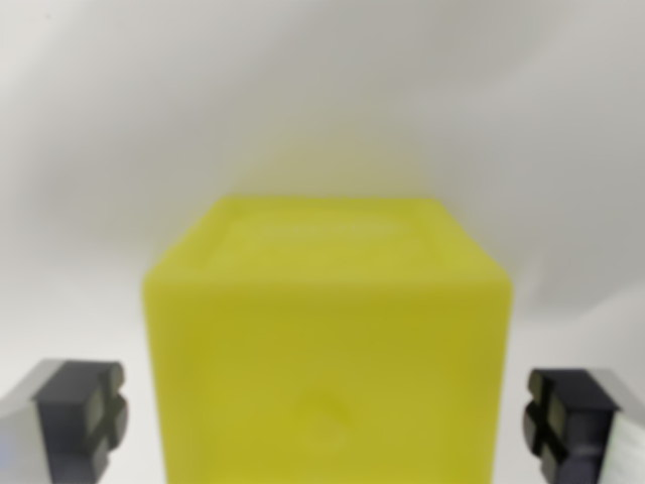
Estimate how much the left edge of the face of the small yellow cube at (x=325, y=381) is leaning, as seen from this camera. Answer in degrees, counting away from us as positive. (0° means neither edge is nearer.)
0
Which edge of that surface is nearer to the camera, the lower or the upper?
The upper edge
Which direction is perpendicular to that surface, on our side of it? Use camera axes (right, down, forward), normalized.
x=-0.01, y=0.27, z=-0.96
